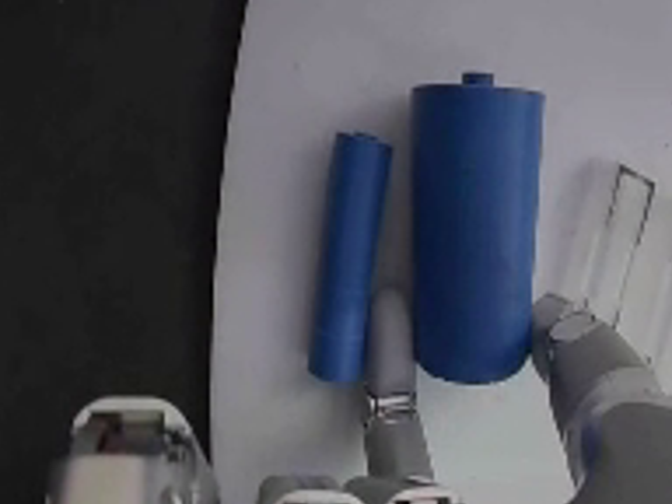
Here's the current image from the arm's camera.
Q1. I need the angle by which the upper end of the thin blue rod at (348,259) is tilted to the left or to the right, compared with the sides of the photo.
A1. 7 deg right.

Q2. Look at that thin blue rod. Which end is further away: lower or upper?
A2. Lower.

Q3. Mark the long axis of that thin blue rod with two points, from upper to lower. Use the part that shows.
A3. (365,133) and (335,383)

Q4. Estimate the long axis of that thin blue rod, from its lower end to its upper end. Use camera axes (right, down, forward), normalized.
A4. x=0.14, y=-0.97, z=-0.18

